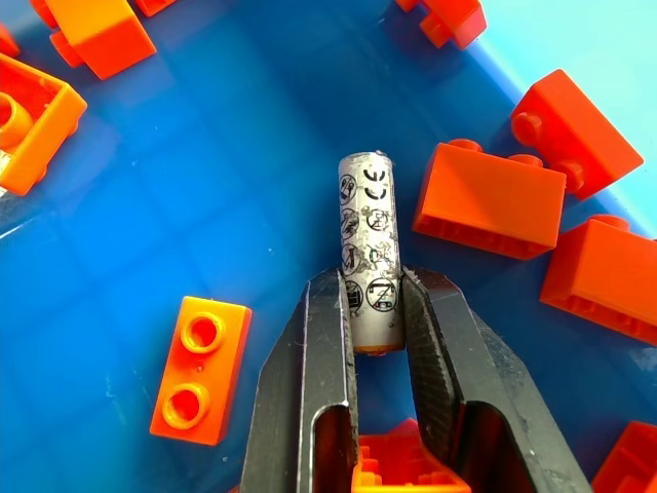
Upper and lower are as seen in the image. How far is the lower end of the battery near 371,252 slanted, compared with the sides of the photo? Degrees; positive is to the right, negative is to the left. 4
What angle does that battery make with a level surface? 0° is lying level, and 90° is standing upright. 8°
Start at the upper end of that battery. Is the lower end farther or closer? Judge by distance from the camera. closer
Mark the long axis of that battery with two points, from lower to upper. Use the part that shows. 378,353 and 365,152
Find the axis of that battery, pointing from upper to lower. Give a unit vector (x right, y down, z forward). [0.02, 0.92, -0.38]
